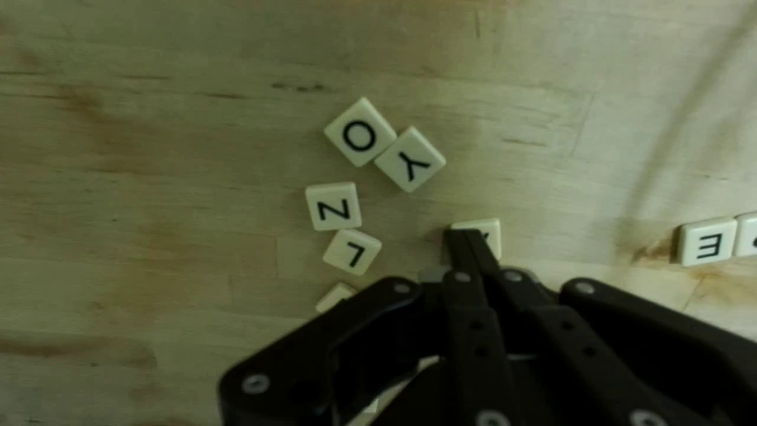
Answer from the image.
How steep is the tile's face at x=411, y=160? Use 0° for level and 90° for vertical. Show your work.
Normal (right, down, forward): [-0.02, 0.51, -0.86]
Up: [-0.03, 0.54, -0.84]
Result: 2°

